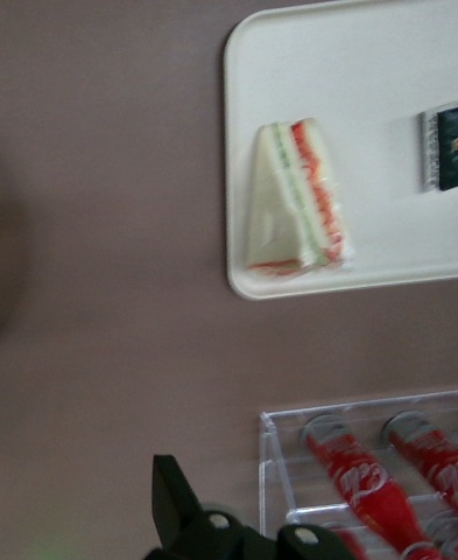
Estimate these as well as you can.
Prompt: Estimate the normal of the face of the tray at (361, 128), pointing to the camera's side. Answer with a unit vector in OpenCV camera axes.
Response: (0.28, 0.32, -0.91)

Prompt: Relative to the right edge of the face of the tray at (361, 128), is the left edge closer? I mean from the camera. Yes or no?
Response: yes

